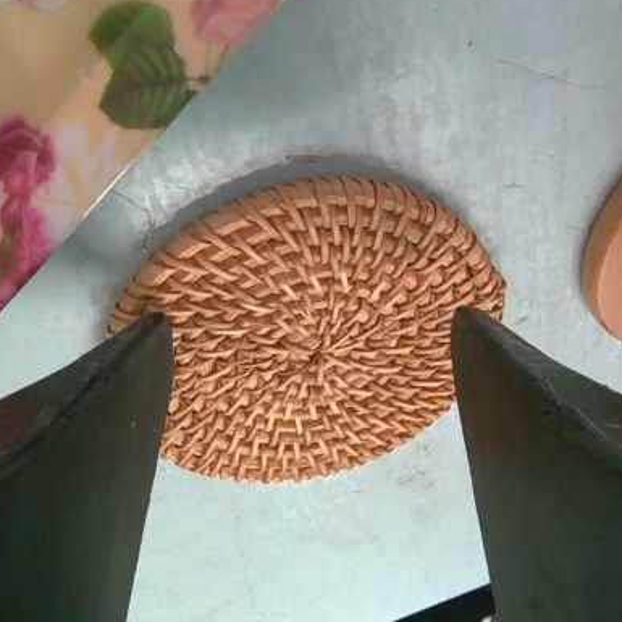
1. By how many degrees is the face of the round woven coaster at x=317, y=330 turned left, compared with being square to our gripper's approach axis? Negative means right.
-15
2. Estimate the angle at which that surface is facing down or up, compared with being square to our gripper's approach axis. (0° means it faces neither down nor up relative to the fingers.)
14° up.
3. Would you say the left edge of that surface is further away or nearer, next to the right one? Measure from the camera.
Nearer.
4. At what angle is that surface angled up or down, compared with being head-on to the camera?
44° down.
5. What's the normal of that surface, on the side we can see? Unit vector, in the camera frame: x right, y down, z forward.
[0.26, 0.66, -0.71]
